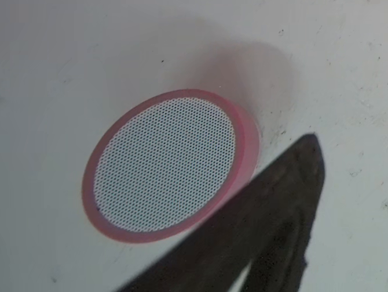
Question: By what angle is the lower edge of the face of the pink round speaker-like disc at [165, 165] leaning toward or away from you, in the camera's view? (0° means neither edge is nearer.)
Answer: 3 degrees toward

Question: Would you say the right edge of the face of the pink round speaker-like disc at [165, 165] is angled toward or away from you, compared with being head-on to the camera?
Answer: Toward

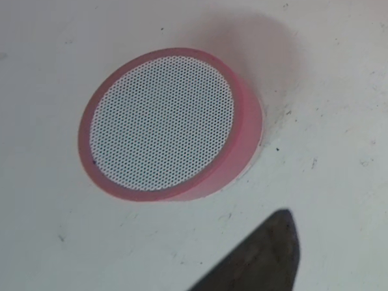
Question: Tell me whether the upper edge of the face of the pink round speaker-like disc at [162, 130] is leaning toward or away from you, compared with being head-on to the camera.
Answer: Away

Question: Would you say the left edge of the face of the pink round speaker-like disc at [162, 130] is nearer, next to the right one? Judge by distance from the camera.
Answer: No

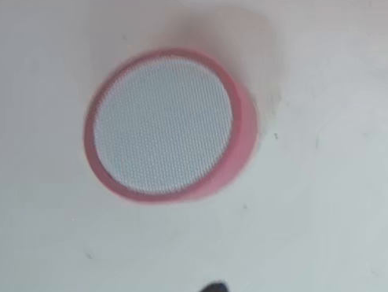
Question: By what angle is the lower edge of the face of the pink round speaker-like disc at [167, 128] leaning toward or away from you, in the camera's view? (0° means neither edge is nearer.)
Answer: 6 degrees toward

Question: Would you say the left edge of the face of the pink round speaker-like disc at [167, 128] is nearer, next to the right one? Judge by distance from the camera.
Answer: No

